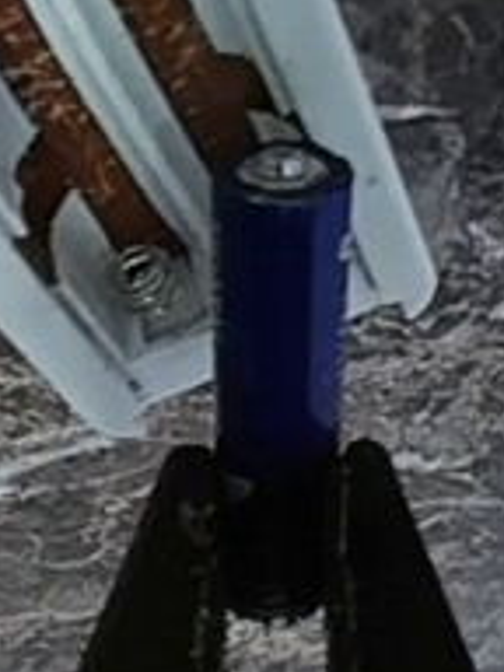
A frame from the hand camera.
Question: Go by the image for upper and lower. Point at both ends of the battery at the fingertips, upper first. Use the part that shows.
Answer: (286, 141) and (273, 618)

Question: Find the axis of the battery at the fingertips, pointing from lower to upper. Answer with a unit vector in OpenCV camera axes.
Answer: (0.01, -0.85, -0.53)

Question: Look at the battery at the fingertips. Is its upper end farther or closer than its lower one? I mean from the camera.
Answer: closer

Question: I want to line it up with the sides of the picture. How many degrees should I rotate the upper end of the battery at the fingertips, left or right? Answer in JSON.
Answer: {"turn": "left", "degrees": 2}

